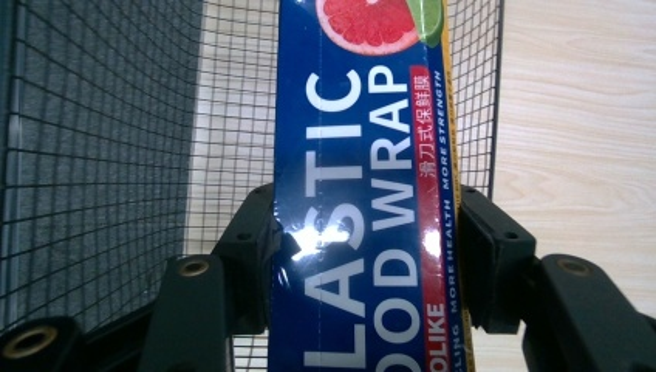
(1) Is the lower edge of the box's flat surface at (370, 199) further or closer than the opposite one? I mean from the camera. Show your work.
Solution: Normal (right, down, forward): [-0.08, -0.19, -0.98]
Result: Closer
